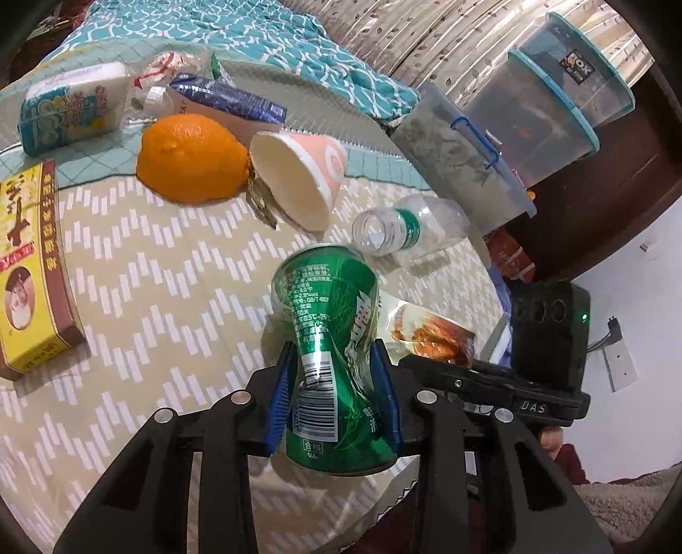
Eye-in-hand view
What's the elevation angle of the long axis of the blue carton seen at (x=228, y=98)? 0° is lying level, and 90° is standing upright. 1 degree
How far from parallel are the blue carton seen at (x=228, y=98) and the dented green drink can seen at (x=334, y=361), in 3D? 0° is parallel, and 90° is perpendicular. 89 degrees
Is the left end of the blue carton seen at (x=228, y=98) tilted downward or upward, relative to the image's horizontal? upward
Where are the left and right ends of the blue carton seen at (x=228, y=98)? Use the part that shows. (x=170, y=83) and (x=286, y=119)
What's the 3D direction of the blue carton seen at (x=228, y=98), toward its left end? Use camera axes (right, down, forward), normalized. (-0.82, -0.23, -0.52)
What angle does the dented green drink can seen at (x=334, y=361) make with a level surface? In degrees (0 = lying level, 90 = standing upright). 8 degrees
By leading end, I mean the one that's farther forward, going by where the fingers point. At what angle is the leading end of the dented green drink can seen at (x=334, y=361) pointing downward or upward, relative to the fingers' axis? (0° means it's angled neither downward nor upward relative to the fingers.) upward by 53 degrees
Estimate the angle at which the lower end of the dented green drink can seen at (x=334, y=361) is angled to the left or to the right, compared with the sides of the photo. to the right by 1 degree
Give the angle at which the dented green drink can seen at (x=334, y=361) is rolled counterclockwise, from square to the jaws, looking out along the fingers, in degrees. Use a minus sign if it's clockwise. 2
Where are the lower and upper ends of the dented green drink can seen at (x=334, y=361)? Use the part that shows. (x=336, y=478) and (x=331, y=244)
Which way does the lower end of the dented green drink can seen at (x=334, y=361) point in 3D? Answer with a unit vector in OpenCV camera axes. (0.03, 0.91, -0.41)
